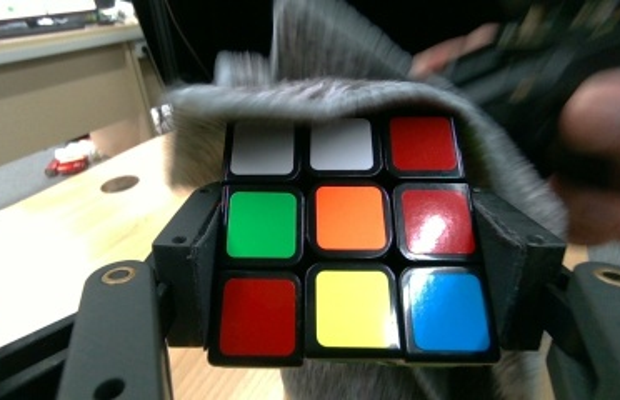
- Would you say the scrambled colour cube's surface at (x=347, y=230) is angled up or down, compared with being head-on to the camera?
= Up.
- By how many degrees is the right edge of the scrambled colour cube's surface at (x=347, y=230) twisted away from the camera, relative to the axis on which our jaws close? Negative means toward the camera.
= -3
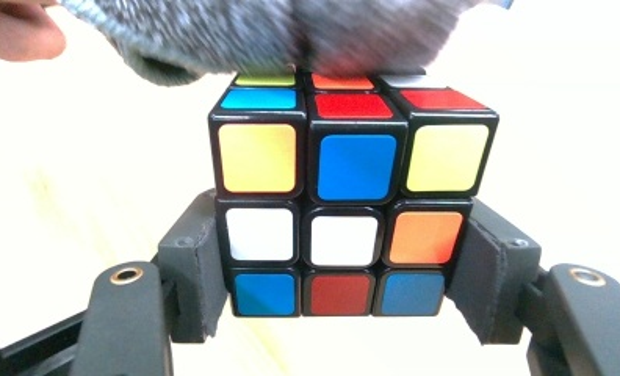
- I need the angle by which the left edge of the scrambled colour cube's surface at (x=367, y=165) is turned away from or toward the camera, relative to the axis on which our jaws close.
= 0 degrees.
